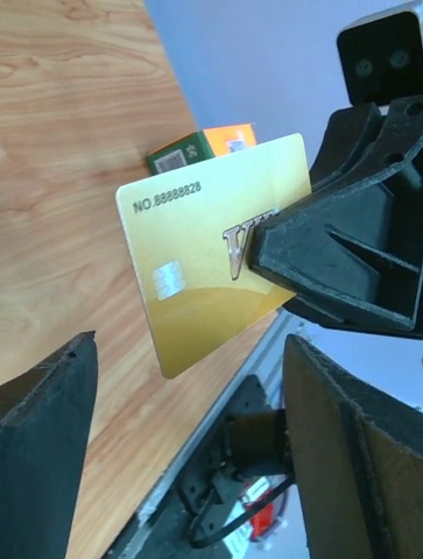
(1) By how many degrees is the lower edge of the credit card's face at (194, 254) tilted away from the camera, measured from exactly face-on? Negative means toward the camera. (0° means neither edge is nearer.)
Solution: 2
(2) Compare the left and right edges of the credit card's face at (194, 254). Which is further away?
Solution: the right edge
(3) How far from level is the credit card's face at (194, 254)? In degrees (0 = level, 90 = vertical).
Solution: 25 degrees
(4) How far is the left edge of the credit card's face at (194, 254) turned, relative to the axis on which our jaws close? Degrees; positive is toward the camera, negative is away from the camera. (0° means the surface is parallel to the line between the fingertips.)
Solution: 40
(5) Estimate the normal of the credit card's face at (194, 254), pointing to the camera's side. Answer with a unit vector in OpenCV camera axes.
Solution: x=0.68, y=0.06, z=-0.73
